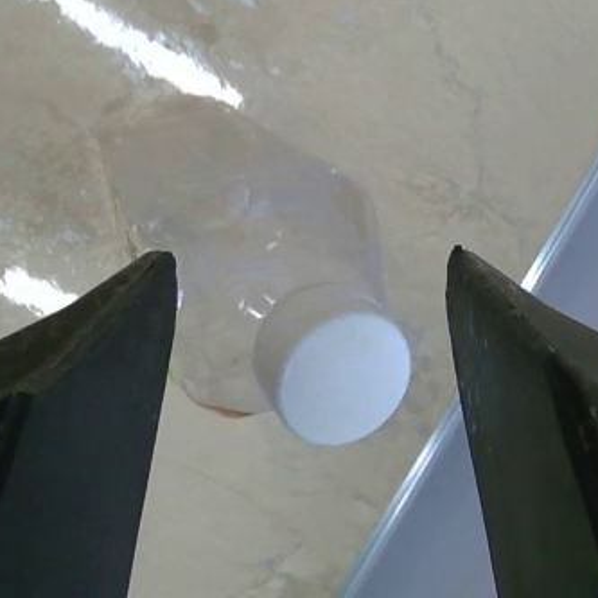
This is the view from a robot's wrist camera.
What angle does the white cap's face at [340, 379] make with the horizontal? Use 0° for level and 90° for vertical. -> 3°.
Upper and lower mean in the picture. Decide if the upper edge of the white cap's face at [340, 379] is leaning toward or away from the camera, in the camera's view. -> Toward the camera.
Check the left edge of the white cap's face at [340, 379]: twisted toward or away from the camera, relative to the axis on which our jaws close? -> Toward the camera.
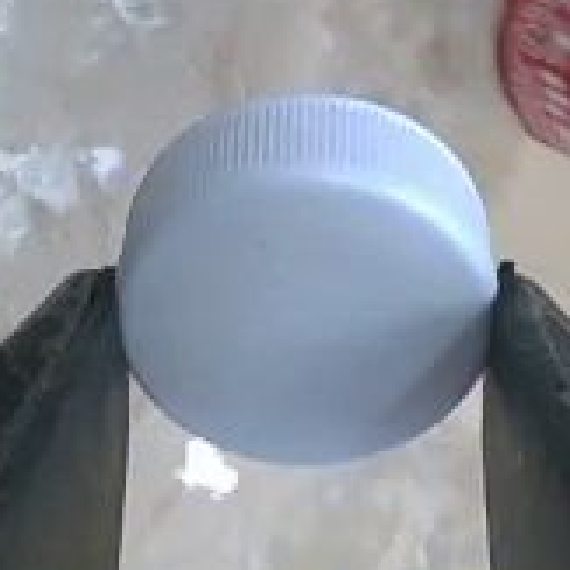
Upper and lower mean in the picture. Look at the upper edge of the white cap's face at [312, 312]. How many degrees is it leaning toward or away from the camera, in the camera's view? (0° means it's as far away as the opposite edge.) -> Toward the camera by 36°.
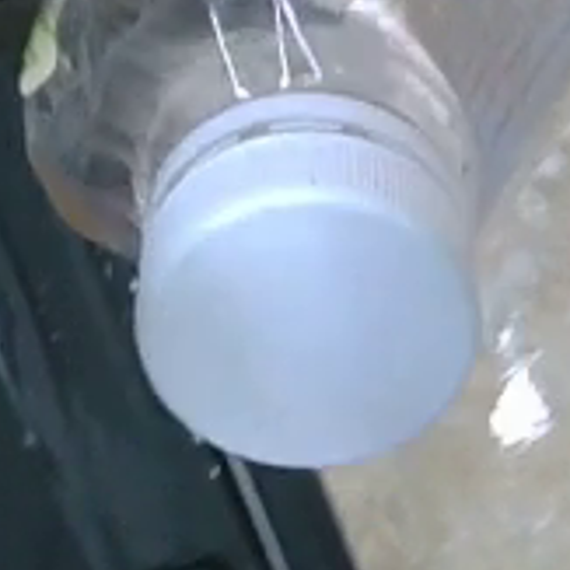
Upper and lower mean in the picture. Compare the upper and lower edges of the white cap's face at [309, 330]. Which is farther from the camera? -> The lower edge.
